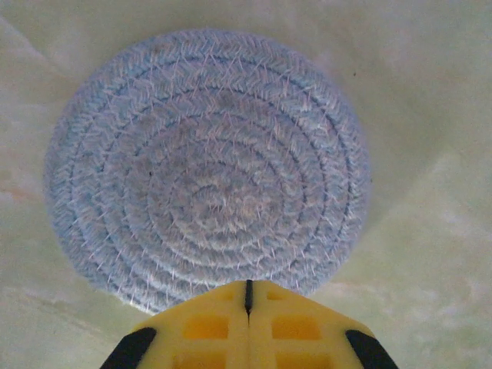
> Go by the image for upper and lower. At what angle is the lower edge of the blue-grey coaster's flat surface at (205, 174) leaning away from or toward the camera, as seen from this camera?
away from the camera by 16°
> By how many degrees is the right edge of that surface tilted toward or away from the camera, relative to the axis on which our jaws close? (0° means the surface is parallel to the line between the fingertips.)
away from the camera by 5°
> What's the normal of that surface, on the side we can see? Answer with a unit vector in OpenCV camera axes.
[0.06, 0.30, -0.95]
